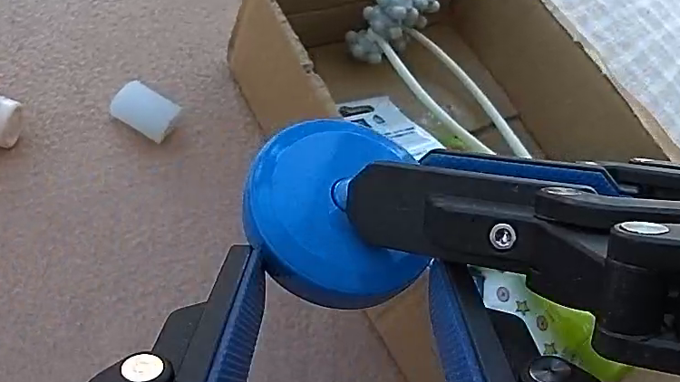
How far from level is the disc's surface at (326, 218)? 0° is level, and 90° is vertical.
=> 11°
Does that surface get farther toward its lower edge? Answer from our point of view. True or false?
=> False
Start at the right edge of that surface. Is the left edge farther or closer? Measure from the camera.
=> Closer
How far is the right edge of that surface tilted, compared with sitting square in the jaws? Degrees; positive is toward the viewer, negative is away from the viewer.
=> -15
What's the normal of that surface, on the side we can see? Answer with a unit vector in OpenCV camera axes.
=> (0.27, -0.34, -0.90)
